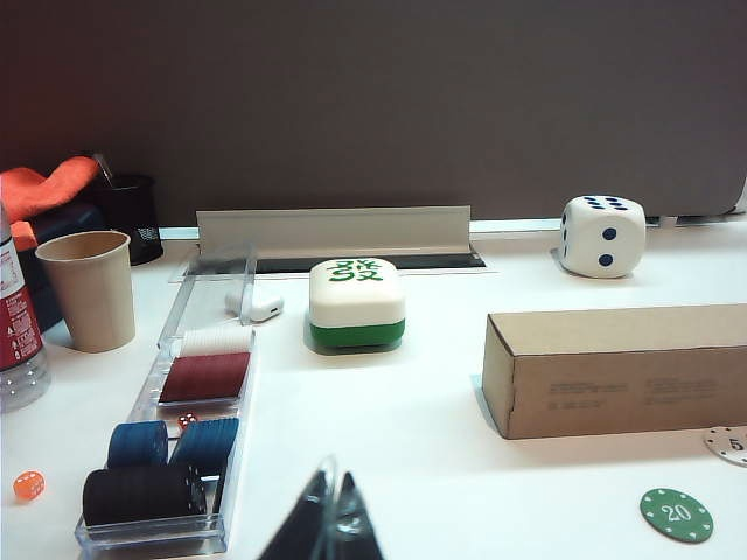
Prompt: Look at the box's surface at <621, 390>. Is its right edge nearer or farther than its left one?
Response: Farther.

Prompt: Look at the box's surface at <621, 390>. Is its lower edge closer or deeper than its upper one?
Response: Deeper.

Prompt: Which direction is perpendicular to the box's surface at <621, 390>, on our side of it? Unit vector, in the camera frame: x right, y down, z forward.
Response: x=0.07, y=0.36, z=-0.93

